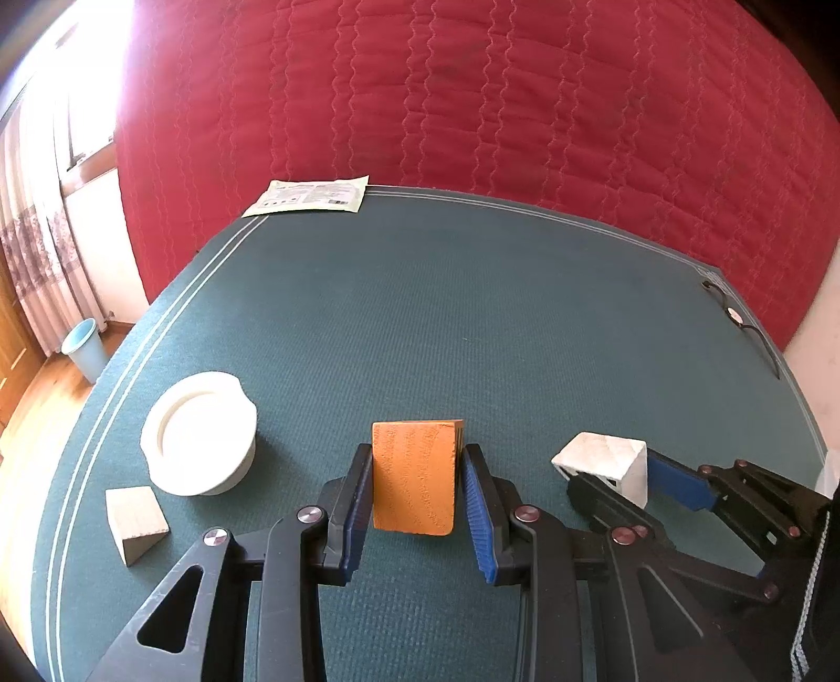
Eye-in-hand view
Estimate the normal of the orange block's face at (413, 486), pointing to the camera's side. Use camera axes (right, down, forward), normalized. x=-0.24, y=-0.12, z=-0.96
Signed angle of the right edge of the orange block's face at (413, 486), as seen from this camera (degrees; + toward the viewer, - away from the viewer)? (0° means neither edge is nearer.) 16
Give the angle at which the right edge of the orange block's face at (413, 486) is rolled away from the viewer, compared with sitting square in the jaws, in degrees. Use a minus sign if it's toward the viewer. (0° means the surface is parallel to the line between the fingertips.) -14
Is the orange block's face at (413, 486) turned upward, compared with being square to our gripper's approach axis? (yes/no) Yes.
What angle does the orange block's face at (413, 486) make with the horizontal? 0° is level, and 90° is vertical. 43°.
